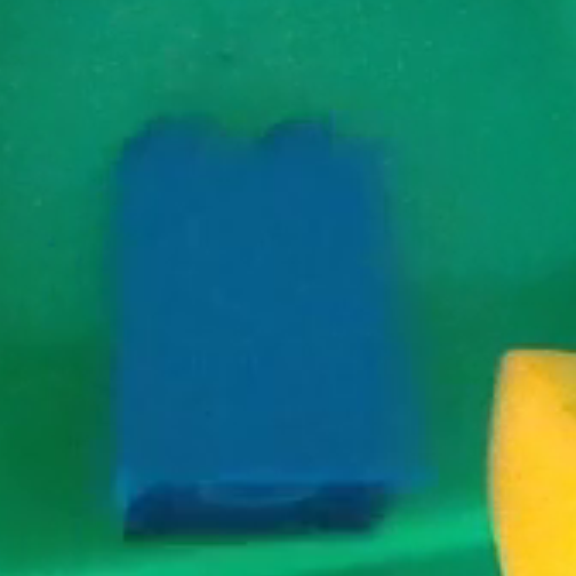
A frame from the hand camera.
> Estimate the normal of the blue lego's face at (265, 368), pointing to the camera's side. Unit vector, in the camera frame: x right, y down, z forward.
(0.16, -0.25, -0.96)
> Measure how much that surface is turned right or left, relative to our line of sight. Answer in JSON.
{"direction": "right", "degrees": 8}
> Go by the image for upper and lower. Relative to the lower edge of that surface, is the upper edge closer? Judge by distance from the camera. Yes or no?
no
